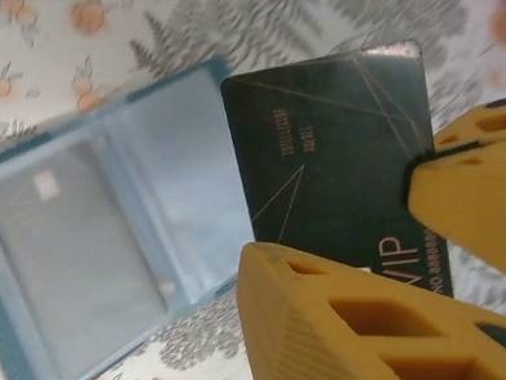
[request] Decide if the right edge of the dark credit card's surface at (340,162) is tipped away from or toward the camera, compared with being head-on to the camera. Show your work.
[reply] Normal (right, down, forward): (0.12, 0.38, -0.92)
Result: Away from the camera.
